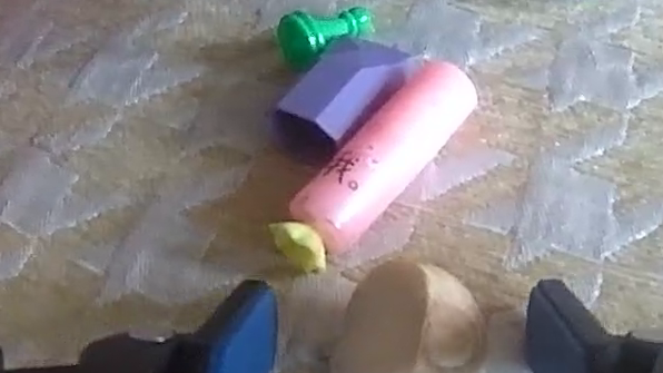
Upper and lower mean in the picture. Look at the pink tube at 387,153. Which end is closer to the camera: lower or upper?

lower

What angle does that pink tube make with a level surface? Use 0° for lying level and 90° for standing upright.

1 deg

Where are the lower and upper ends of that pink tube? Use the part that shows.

313,238 and 460,68

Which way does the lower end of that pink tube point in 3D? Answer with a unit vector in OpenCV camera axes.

(-0.60, 0.68, -0.42)

